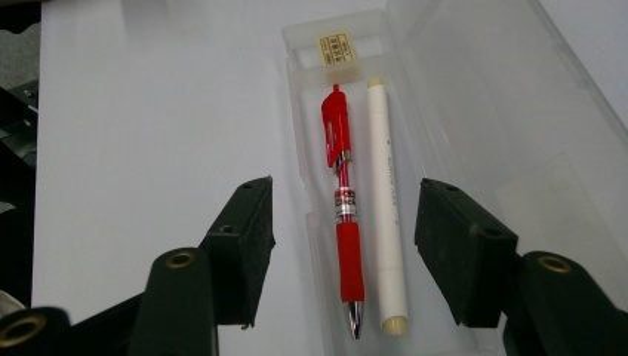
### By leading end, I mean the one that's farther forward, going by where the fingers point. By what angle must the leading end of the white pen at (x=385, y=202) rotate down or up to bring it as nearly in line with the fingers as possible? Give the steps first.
Ends: upper (x=375, y=77); lower (x=395, y=334)
Axis, lower to upper (right, down, forward): (0.02, -0.91, 0.42)
Fingers: (-0.01, -0.31, 0.95)
Result: turn it down by 47 degrees

